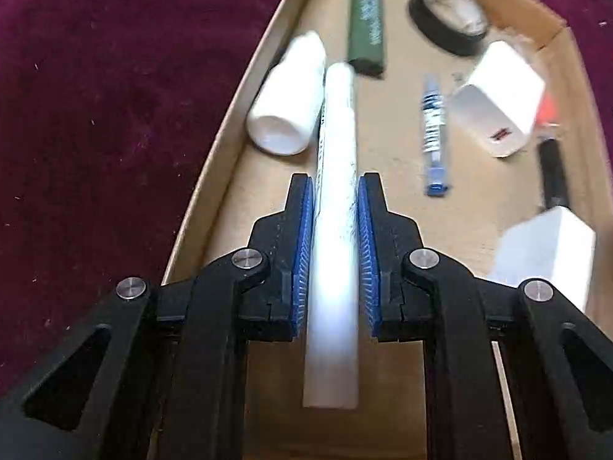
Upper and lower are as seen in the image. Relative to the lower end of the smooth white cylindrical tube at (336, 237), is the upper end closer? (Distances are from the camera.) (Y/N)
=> N
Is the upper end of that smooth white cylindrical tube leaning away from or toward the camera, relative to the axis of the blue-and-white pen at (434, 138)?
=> Away from the camera.
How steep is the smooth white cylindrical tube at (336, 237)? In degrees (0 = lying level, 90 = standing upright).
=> 15 degrees.
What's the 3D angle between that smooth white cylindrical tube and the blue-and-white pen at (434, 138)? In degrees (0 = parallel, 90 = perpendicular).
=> 18 degrees.
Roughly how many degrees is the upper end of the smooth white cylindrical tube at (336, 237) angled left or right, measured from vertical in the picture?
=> 0 degrees.
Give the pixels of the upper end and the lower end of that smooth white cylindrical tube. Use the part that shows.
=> (337, 62) and (334, 409)
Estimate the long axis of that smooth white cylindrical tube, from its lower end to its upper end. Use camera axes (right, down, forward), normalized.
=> (0.06, -0.86, 0.51)
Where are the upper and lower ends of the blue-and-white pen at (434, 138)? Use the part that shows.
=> (430, 79) and (436, 198)
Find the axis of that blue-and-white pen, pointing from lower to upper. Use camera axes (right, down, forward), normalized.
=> (0.12, -0.97, 0.23)
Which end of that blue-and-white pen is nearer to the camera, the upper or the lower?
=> The lower end.
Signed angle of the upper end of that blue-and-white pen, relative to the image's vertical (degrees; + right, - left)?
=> -3
